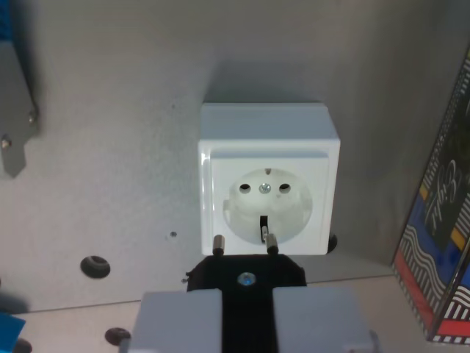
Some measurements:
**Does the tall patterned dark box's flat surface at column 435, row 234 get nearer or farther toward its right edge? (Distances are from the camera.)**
Nearer.

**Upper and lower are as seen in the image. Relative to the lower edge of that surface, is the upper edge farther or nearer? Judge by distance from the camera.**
Farther.

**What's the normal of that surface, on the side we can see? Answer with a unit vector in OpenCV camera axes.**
[-0.99, -0.11, -0.06]

